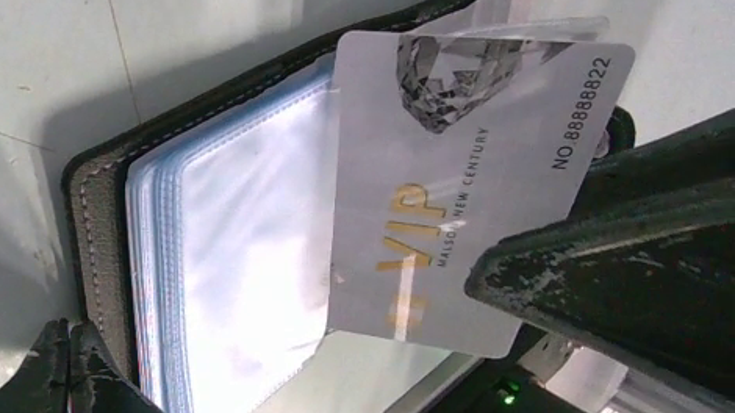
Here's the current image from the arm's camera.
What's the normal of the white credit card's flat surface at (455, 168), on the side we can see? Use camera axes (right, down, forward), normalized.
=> [-0.10, 0.46, -0.88]
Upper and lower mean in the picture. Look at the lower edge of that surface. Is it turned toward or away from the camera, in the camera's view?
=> away
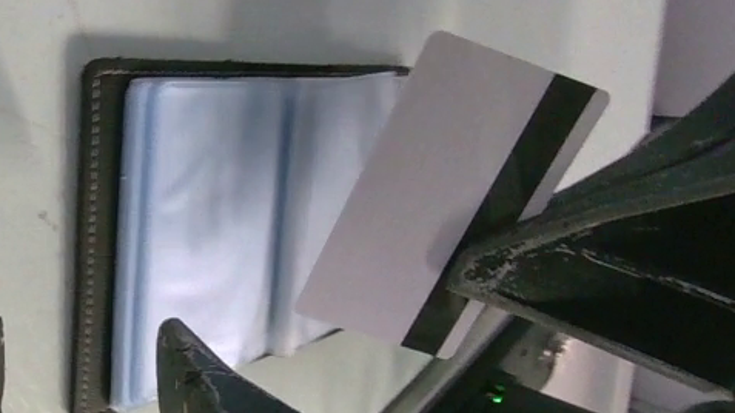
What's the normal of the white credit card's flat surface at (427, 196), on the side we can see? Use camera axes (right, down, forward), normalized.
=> [0.32, 0.26, -0.91]
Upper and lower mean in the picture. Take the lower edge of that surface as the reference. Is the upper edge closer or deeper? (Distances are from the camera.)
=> closer
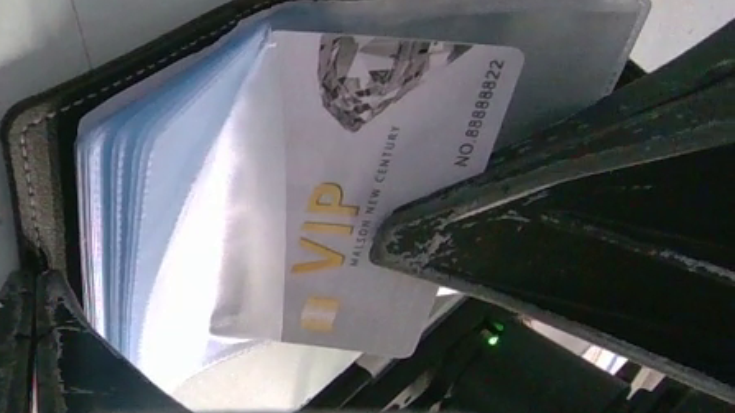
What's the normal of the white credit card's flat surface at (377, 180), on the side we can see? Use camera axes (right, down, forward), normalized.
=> [0.17, 0.55, -0.81]
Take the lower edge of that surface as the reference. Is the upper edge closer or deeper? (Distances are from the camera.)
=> closer
